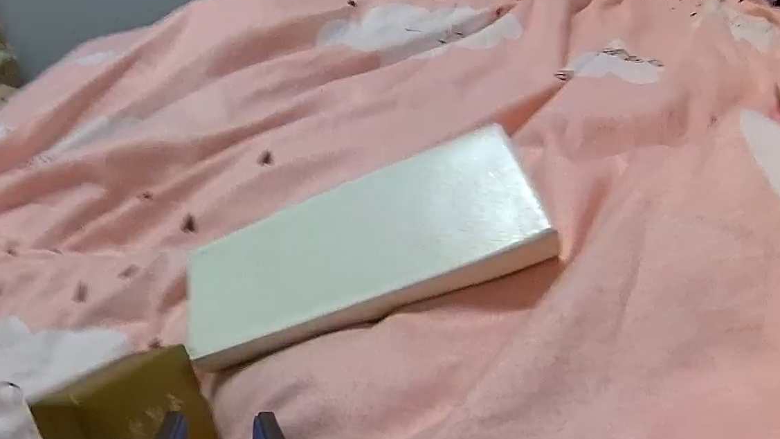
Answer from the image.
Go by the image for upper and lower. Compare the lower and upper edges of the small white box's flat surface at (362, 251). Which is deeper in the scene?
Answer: Upper.
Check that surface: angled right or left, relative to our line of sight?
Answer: Left.
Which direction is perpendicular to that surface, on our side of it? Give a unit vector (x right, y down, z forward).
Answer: (-0.30, -0.70, -0.65)
